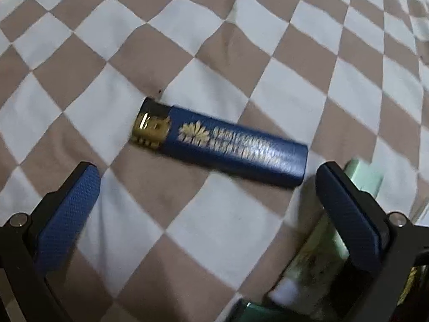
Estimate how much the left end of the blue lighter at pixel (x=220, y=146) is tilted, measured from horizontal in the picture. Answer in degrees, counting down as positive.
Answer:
-17
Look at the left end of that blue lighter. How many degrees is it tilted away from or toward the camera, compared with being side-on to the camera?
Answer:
2 degrees toward
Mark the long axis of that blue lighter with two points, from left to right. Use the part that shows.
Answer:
(x=135, y=117) and (x=305, y=171)
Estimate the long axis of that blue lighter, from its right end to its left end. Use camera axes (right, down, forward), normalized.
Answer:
(-0.95, -0.31, -0.02)
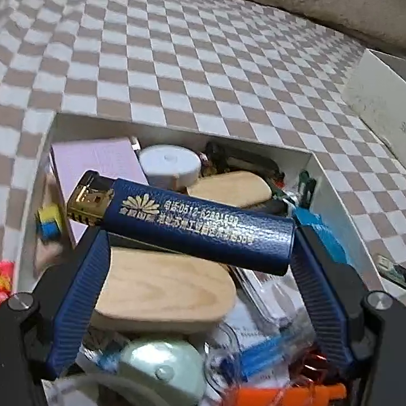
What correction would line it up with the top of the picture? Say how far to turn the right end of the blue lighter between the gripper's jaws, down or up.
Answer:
turn it 16 degrees up
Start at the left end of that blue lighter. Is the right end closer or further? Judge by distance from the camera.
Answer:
closer
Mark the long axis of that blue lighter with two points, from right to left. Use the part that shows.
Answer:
(x=291, y=252) and (x=71, y=190)
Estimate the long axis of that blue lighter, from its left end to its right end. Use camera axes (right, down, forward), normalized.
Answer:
(0.95, 0.24, -0.20)
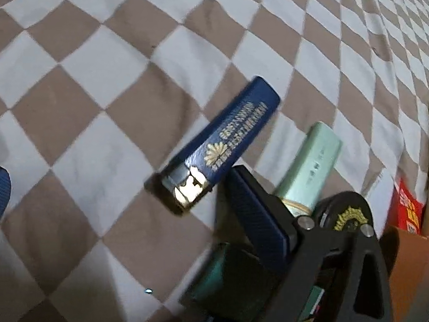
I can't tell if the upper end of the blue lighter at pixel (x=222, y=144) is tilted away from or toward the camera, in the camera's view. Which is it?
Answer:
away
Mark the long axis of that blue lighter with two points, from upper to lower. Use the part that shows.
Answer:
(x=270, y=85) and (x=168, y=199)
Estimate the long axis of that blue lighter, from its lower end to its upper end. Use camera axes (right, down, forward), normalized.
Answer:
(0.62, -0.67, 0.41)
